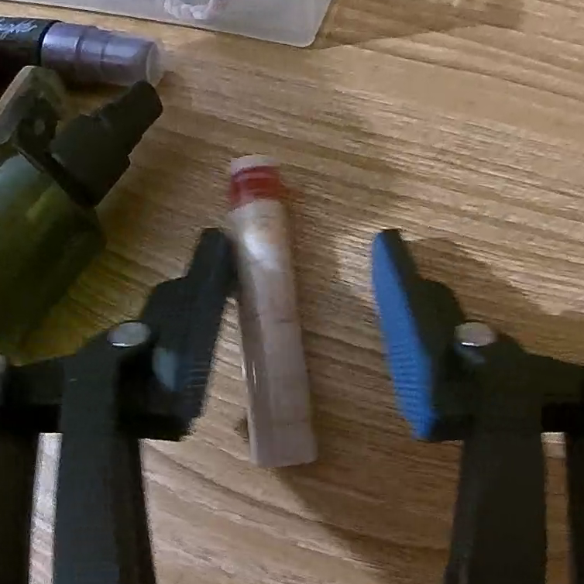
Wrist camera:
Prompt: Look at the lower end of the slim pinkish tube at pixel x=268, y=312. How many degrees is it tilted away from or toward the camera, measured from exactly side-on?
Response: toward the camera by 9°

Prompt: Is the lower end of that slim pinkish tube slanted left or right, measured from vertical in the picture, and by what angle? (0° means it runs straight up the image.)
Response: right by 6°

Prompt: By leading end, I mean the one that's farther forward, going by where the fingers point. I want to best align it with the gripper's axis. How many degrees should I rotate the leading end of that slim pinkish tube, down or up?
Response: turn it down by 45°

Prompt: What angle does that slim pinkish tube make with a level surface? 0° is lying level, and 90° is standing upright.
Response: 7°

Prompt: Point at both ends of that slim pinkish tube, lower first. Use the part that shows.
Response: x=285, y=467 and x=254, y=155

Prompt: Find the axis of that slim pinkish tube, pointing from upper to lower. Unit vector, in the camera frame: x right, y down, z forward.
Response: (0.11, 0.98, -0.18)

